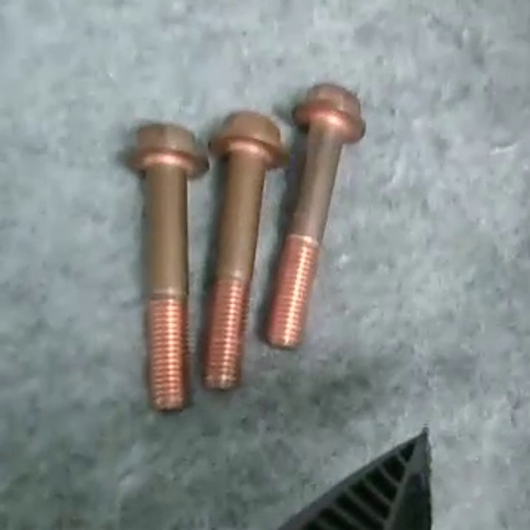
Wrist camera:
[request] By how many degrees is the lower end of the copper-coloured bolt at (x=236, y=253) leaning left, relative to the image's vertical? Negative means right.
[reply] 8
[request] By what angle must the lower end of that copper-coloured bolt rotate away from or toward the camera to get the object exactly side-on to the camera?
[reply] Turn it 20 deg away from the camera
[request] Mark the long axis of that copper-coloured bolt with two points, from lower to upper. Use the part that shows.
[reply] (x=217, y=389) and (x=255, y=113)
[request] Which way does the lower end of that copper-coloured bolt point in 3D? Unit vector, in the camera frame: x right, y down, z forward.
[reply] x=-0.13, y=0.94, z=-0.32
